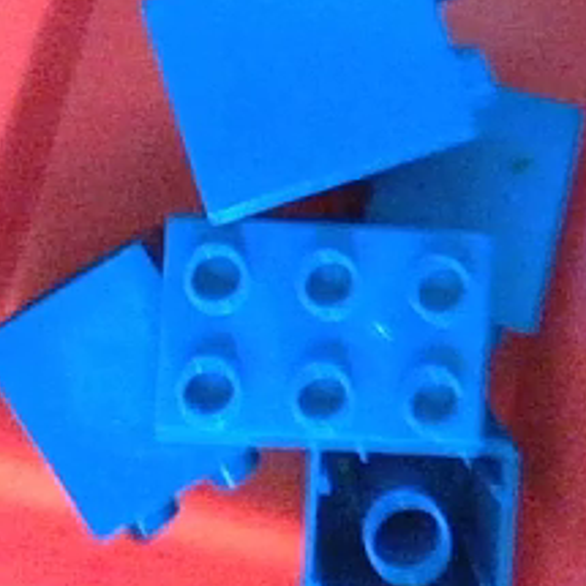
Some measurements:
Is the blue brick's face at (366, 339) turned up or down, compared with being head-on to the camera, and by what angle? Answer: 9 deg down
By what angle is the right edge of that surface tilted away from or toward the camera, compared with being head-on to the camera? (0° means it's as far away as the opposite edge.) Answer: 4 deg away
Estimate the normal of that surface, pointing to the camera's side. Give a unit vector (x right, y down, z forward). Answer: x=0.00, y=0.12, z=-0.99
